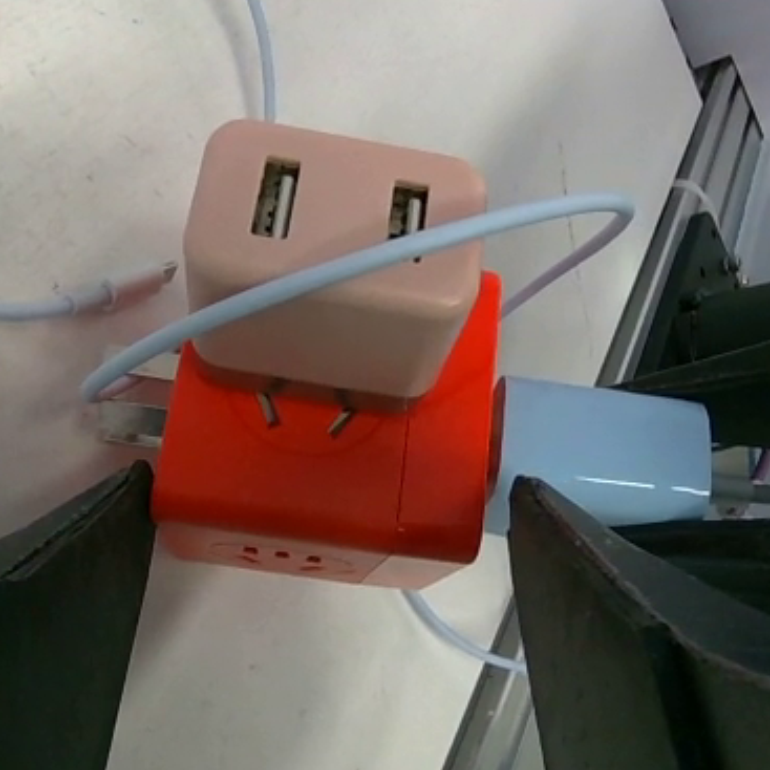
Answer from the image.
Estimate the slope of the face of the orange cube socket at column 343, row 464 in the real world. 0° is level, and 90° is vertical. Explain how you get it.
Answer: Normal (right, down, forward): (0.15, -0.29, -0.95)
Up: (0.75, -0.14, -0.64)
Result: 40°
